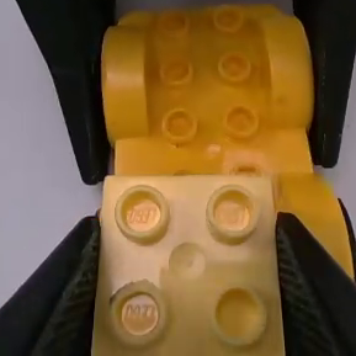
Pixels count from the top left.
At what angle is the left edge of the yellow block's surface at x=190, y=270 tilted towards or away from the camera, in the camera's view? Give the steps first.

Normal (right, down, forward): x=-0.01, y=-0.30, z=-0.95
Result: Towards by 1 degree.

